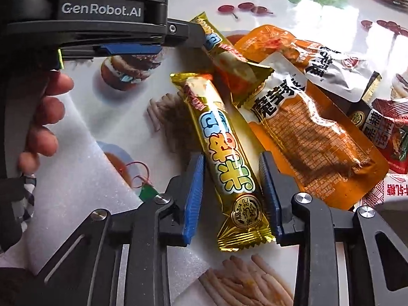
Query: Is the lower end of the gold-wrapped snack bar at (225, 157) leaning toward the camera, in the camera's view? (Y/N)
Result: Y
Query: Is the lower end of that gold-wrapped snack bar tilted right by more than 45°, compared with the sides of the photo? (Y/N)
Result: N
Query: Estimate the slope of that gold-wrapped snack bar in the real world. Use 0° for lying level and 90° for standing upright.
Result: 4°
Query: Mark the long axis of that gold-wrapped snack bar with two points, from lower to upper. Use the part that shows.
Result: (260, 245) and (192, 67)
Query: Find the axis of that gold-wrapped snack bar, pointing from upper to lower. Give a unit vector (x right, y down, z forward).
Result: [0.28, 0.87, -0.39]
